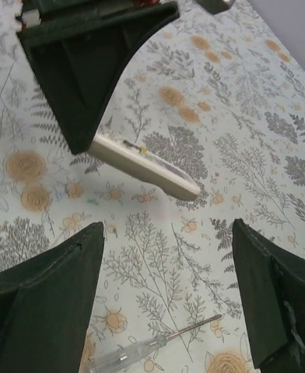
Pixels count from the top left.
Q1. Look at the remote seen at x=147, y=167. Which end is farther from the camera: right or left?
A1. right

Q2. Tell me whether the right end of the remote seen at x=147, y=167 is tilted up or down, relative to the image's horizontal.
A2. down

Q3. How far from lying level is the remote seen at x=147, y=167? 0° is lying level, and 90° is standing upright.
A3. 15 degrees

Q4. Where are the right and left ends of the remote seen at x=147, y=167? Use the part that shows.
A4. x=200, y=192 and x=92, y=141

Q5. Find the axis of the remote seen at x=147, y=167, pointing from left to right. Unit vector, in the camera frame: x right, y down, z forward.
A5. x=0.84, y=0.38, z=0.38

